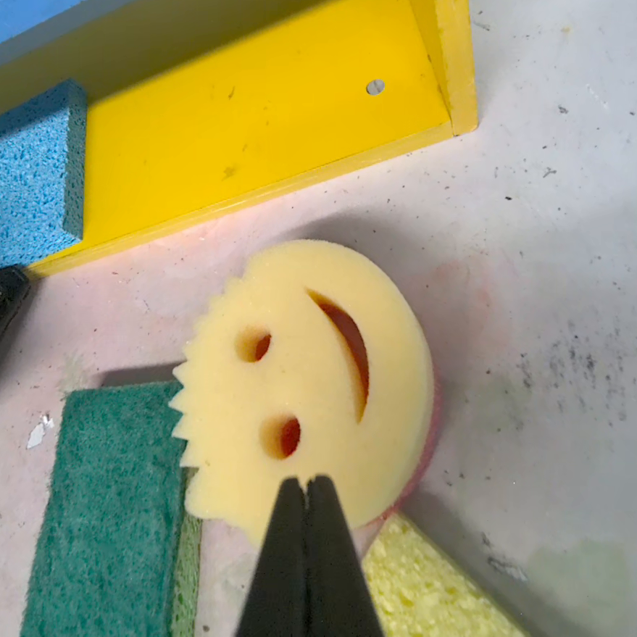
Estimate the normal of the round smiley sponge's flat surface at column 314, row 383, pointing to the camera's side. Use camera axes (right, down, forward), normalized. x=-0.33, y=-0.29, z=-0.90
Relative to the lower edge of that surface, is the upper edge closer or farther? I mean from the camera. farther
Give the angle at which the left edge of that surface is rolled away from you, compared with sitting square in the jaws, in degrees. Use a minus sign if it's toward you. 21
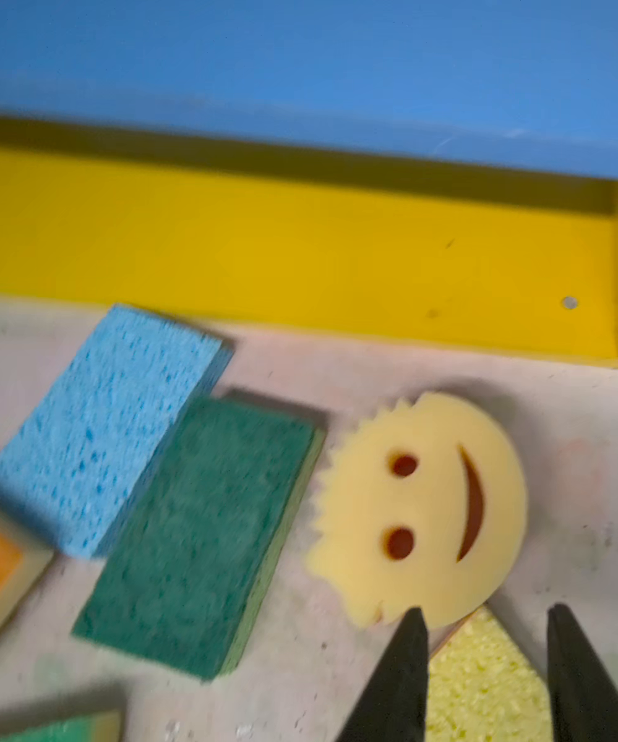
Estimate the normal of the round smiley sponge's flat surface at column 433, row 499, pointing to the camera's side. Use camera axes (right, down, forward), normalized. x=-0.31, y=-0.43, z=-0.84
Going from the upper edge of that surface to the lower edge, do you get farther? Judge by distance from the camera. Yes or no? no
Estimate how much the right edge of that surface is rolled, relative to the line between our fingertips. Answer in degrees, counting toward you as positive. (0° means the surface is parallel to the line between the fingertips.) -2
